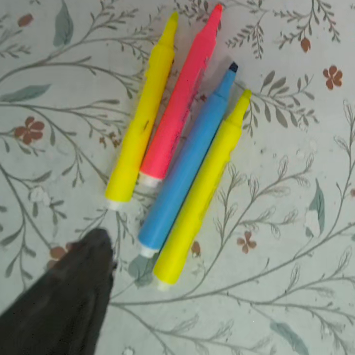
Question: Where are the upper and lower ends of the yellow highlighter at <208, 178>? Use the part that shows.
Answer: <248, 89> and <159, 287>

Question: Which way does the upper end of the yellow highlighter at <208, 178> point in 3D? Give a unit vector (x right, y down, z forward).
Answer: [0.44, -0.89, -0.06]

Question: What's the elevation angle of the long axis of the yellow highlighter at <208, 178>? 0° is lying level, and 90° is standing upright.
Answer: 1°

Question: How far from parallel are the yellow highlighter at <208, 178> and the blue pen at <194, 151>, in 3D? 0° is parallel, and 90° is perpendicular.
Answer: 2°

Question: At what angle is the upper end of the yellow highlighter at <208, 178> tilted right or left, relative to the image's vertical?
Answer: 24° right

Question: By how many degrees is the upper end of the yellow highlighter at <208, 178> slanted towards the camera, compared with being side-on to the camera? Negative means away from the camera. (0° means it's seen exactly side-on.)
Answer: 2

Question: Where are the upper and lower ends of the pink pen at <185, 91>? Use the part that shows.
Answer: <219, 3> and <146, 186>

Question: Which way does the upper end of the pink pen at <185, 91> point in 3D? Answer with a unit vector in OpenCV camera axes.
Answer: [0.35, -0.93, -0.06]

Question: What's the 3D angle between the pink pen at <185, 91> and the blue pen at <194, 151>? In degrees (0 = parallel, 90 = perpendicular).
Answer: 6°

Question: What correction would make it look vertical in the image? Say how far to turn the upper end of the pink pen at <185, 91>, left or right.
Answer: turn it 22° left

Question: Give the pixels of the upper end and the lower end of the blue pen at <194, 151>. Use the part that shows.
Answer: <236, 63> and <143, 255>

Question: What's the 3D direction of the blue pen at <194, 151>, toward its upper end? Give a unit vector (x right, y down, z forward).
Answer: [0.45, -0.89, -0.09]

